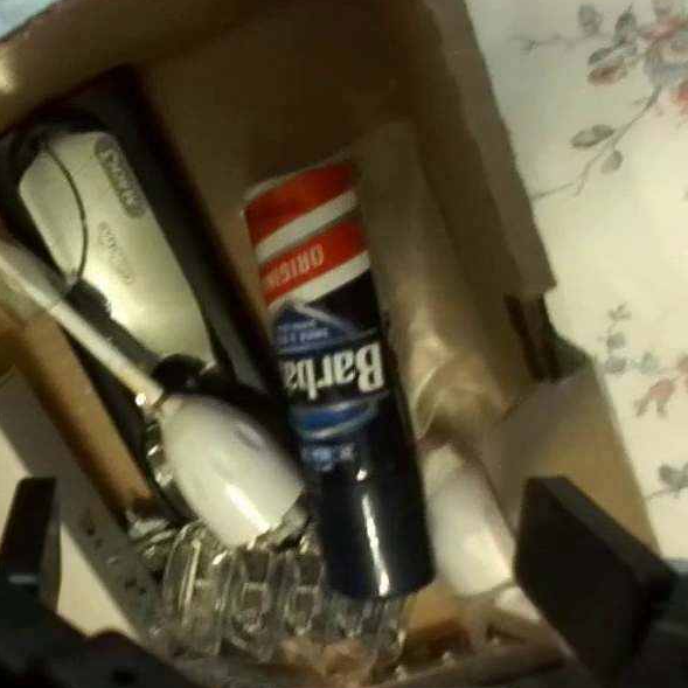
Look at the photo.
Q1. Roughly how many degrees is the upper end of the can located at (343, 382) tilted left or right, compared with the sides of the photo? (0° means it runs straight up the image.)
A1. 12° left

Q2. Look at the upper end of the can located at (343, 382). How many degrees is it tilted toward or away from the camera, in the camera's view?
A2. 10° toward the camera

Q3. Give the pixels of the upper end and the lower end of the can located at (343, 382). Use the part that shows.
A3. (297, 171) and (390, 597)

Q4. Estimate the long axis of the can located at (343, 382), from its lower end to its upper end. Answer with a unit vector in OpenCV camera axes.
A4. [-0.21, -0.97, -0.12]

